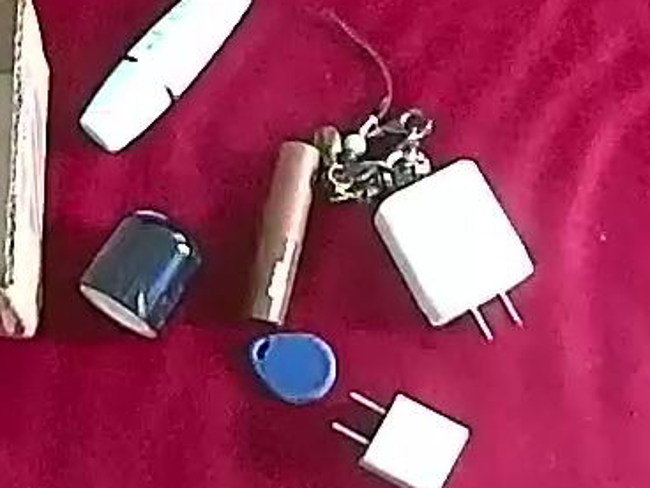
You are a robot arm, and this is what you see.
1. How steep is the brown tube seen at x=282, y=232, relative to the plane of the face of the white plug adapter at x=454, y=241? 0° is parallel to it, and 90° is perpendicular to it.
6 deg
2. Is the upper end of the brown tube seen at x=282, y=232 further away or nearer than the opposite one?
Further away
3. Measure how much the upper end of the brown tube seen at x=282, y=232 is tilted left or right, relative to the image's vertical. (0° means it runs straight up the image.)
Right by 12 deg
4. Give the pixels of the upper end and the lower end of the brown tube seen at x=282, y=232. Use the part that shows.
x=300, y=141 and x=263, y=323
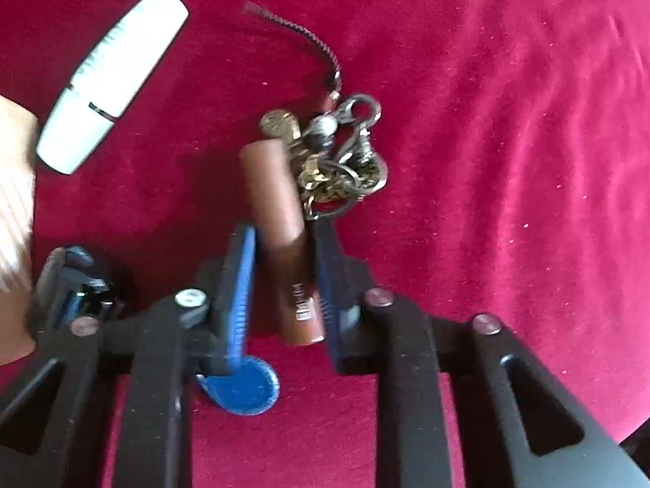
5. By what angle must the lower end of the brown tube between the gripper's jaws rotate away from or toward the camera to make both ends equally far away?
Turn it toward the camera by 6 deg
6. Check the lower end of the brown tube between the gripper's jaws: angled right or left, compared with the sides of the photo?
Right
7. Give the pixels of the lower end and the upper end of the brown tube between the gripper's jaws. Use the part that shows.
x=308, y=344 and x=260, y=140
